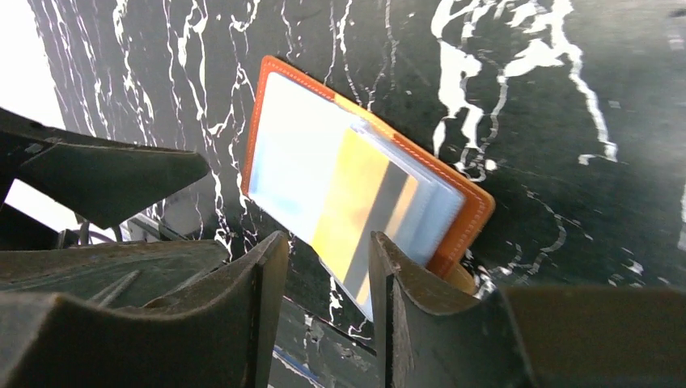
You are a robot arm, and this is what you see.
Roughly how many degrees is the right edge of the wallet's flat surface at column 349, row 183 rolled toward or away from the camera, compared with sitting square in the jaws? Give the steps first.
Normal (right, down, forward): [-0.69, 0.23, -0.69]
Line between the fingertips: [1.00, -0.01, 0.01]
Result: Toward by 44 degrees.
